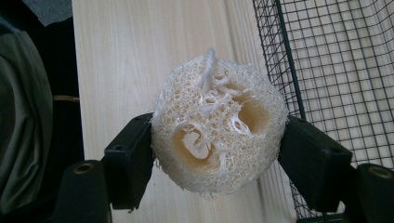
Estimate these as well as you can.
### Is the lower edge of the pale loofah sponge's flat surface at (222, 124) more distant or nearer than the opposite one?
More distant

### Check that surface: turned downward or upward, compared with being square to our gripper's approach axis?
Up

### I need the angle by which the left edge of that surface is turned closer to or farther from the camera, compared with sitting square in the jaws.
Closer by 2°

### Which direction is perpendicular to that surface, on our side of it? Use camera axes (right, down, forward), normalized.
[0.04, 0.09, -1.00]

